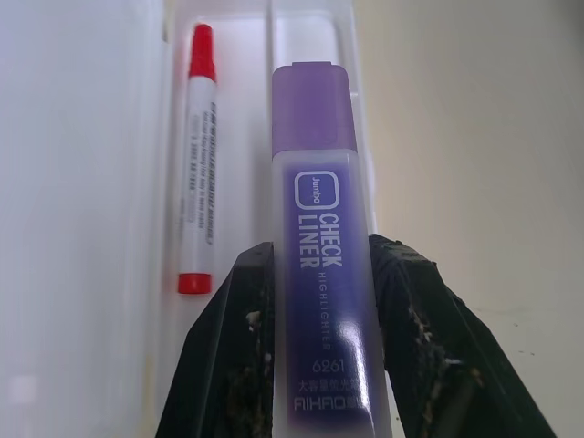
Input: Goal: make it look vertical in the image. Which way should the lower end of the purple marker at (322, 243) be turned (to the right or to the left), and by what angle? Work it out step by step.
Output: Ends: lower (332, 437); upper (312, 62)
Result: Turn it 3° left.
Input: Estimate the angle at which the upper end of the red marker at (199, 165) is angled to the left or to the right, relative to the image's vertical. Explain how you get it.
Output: Ends: upper (203, 24); lower (196, 293)
Result: 1° right.
